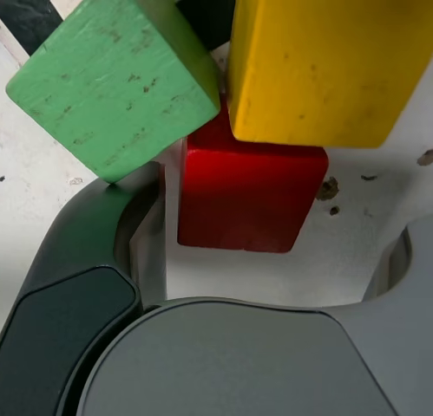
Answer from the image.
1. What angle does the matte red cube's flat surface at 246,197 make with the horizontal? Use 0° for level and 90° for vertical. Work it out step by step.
Normal (right, down, forward): [0.10, 0.59, -0.80]
Up: [0.06, 0.68, -0.73]
Result: 7°.
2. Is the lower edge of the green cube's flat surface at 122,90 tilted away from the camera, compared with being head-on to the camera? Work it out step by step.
Normal (right, down, forward): [0.08, 0.69, -0.72]
Result: Yes.
